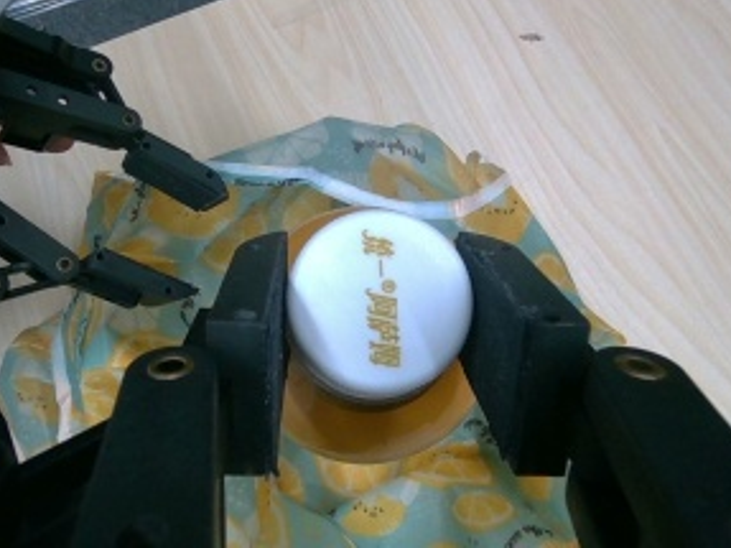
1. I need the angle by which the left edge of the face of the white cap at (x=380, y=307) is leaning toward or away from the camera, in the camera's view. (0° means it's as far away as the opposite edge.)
8 degrees toward
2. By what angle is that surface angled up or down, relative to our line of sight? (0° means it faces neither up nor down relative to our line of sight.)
12 degrees up
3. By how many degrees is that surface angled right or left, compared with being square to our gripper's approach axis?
2 degrees right
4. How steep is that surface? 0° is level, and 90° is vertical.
3 degrees
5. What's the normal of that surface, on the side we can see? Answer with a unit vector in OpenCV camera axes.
x=0.10, y=-0.27, z=-0.96
